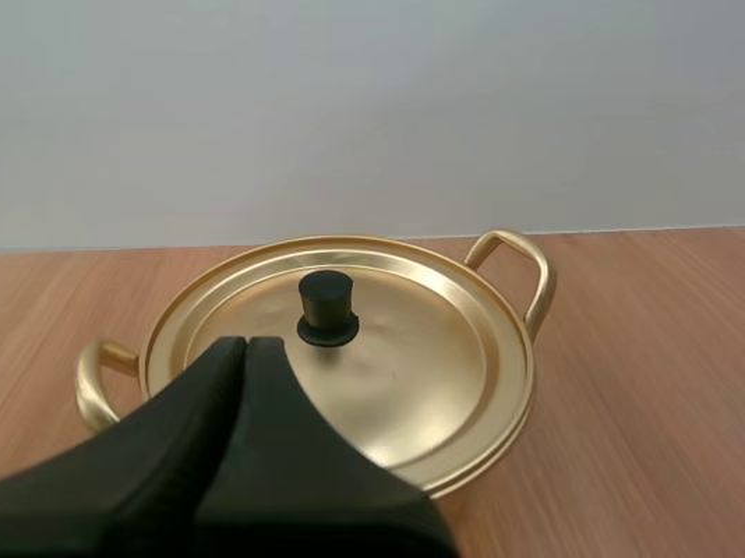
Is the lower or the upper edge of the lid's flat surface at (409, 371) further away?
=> Upper.
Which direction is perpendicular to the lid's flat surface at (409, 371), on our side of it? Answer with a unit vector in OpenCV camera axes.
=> (0.04, -0.85, -0.53)
